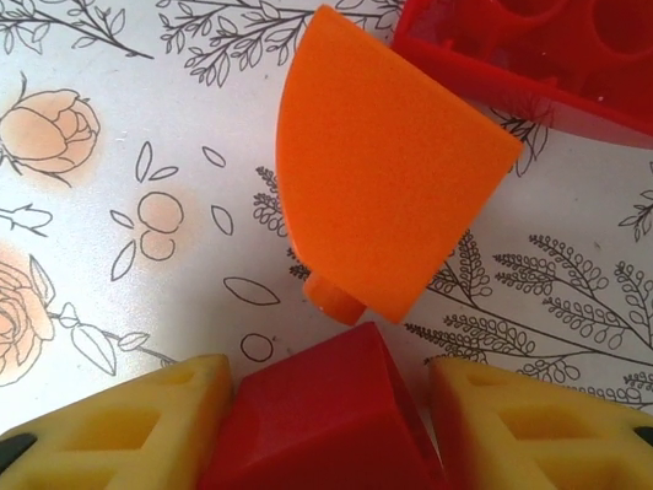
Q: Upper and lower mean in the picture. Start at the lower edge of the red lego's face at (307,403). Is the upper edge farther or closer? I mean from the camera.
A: Farther
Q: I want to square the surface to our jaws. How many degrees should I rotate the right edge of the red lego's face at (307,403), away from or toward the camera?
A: Turn it 23 degrees away from the camera
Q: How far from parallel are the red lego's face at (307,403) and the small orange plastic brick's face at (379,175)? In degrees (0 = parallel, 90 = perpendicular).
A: 84 degrees
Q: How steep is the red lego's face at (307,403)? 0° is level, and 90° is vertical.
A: 85 degrees
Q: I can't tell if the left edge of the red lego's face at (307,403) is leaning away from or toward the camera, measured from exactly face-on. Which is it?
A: Away
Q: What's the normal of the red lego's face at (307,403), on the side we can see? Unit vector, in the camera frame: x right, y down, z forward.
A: x=-0.41, y=-0.88, z=-0.25
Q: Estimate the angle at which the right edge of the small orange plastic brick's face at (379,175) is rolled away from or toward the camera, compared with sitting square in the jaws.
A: 1 degree toward
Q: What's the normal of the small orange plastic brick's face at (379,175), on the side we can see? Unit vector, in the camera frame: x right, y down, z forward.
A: x=-0.02, y=0.17, z=-0.98
